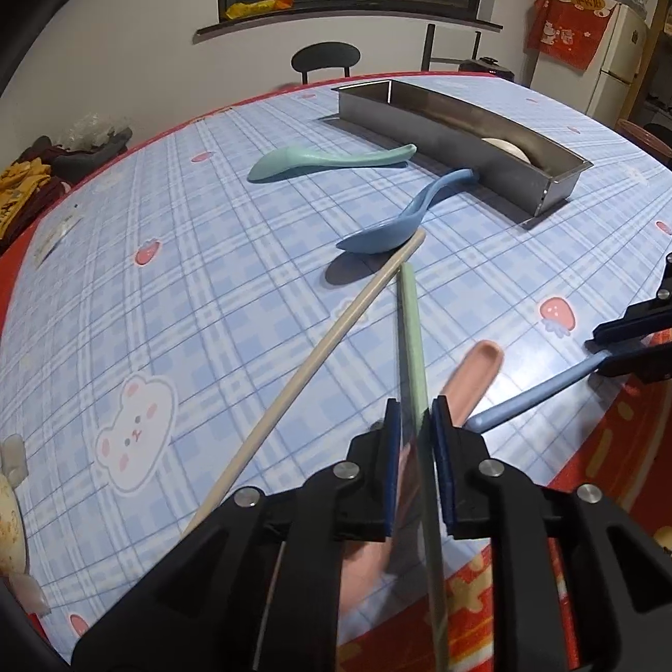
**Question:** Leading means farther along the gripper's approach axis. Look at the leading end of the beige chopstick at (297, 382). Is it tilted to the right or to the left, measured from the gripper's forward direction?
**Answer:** to the right

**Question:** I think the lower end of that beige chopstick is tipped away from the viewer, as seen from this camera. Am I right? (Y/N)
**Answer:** N

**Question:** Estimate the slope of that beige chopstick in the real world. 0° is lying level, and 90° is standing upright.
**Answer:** 1°

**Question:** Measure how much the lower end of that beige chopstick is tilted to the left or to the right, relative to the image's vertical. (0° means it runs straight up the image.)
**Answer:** to the left by 37°

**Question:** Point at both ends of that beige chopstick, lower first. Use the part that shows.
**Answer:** (187, 541) and (424, 230)

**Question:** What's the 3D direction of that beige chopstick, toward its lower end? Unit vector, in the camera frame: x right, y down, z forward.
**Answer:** (-0.59, 0.72, -0.37)

